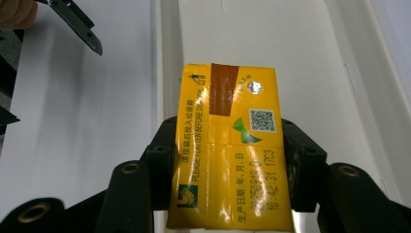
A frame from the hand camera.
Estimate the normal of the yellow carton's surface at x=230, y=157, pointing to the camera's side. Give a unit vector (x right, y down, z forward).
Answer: (0.00, -0.35, -0.94)
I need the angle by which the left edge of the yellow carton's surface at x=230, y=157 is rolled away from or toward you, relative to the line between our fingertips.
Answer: Away from me by 1°
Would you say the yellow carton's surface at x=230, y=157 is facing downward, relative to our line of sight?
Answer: Nope
